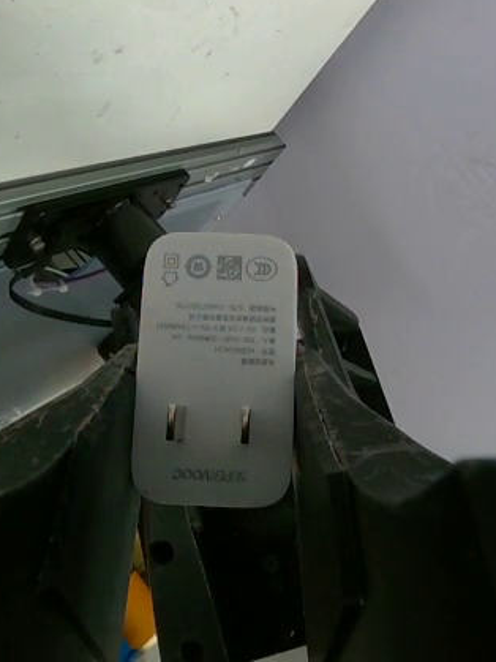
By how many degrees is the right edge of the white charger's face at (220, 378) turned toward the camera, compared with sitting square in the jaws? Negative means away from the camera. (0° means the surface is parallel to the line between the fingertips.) -3
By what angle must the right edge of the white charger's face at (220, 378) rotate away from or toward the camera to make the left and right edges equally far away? 0°.
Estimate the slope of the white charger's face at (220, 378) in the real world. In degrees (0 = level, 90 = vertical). 89°.
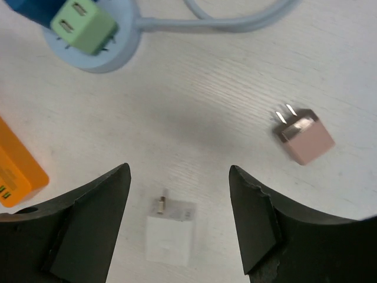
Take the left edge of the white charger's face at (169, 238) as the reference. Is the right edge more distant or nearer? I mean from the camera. Nearer.
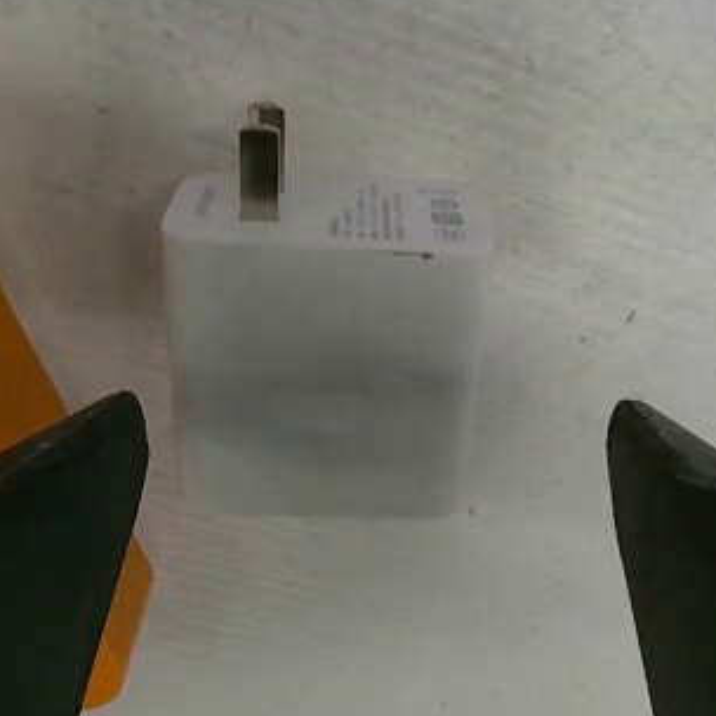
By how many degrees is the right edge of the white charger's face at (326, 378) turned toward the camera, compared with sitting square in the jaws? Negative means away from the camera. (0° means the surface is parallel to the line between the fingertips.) -3
